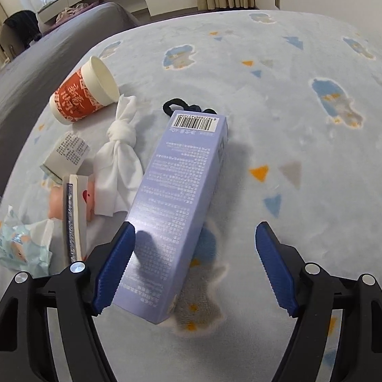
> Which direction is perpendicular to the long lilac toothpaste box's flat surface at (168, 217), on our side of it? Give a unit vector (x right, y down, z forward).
(-0.20, -0.39, -0.90)
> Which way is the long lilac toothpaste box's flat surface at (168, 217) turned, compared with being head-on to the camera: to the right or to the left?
left
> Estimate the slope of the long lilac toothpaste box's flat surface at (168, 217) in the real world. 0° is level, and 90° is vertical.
2°
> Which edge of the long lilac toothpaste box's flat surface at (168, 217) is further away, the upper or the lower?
the upper edge
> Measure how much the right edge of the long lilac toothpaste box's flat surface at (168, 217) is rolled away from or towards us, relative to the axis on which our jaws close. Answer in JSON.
{"direction": "towards", "degrees": 10}
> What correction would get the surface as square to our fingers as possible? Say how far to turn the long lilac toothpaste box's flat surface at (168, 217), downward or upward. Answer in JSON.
{"turn": "down", "degrees": 42}
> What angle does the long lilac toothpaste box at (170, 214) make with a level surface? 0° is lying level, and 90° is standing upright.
2°
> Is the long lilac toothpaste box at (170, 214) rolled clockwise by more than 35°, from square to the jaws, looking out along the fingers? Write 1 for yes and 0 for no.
0
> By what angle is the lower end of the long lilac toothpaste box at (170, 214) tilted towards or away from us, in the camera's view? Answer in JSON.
{"direction": "towards", "degrees": 17}
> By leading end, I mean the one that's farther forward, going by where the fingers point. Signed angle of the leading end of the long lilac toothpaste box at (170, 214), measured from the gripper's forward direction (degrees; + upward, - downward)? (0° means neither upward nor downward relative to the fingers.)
50
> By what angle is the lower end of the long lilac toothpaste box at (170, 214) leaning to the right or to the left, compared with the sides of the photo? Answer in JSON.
{"direction": "left", "degrees": 16}
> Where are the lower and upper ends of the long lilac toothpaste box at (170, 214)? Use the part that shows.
(142, 319) and (201, 108)
